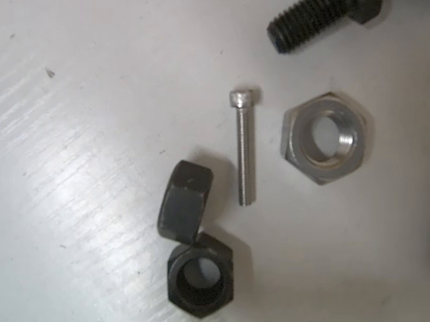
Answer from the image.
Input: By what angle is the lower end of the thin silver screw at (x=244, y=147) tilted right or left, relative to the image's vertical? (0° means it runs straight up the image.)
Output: right by 2°
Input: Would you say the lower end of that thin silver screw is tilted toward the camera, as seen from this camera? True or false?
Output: false
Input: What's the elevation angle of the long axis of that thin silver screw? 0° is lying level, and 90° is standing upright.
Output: 5°
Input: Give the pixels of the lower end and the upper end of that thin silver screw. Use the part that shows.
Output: (x=246, y=205) and (x=243, y=89)
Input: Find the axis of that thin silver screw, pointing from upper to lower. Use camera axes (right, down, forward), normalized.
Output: (0.05, 0.98, 0.17)
